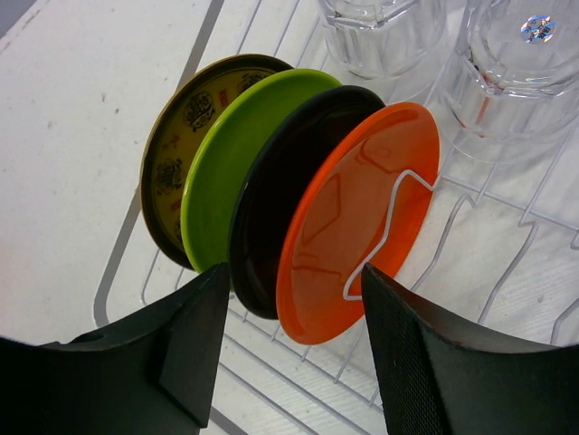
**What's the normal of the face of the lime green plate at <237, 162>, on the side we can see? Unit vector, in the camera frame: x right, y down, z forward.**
[0.68, 0.41, -0.60]

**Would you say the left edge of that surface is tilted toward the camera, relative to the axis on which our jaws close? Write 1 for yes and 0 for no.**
1

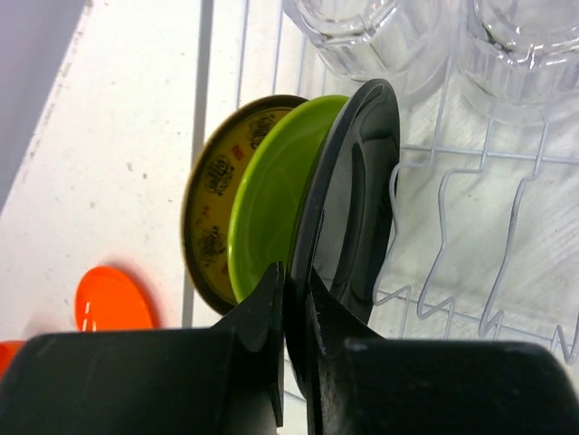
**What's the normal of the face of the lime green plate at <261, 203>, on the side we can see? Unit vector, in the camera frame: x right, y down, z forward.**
[0.79, 0.24, -0.57]

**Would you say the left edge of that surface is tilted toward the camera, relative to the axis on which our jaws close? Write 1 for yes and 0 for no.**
1

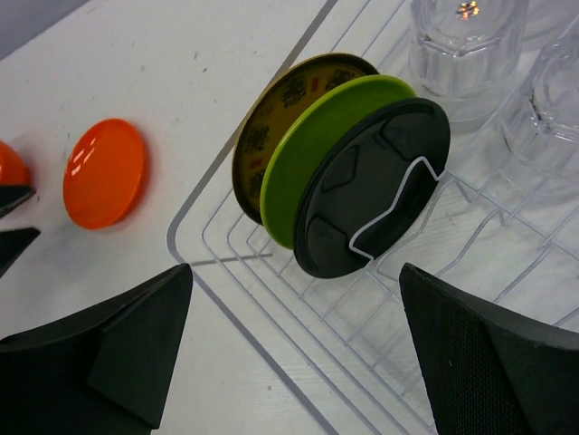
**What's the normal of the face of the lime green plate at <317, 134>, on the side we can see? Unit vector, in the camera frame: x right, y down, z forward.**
[0.54, 0.58, -0.61]

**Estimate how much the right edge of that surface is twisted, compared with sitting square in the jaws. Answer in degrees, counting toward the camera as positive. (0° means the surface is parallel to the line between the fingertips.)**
-34

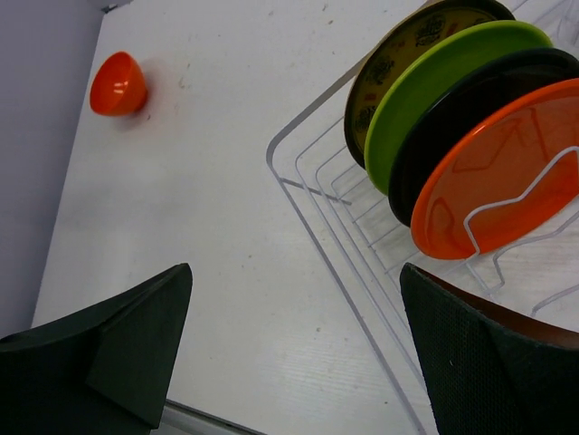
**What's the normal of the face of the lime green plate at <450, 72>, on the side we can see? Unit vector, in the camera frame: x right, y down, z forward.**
[0.27, 0.70, -0.66]

